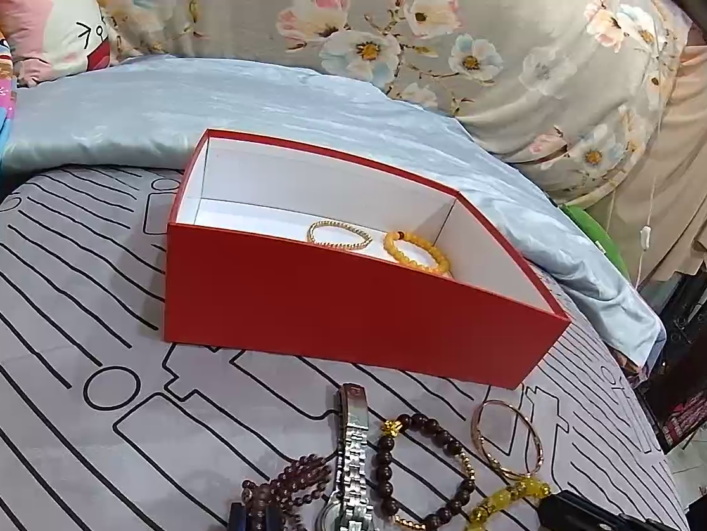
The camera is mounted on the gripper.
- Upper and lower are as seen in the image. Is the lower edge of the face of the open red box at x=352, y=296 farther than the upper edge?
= yes
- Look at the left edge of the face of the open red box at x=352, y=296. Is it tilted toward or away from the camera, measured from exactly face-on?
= toward
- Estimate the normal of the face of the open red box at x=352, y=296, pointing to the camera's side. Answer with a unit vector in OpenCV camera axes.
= x=0.18, y=0.57, z=-0.80
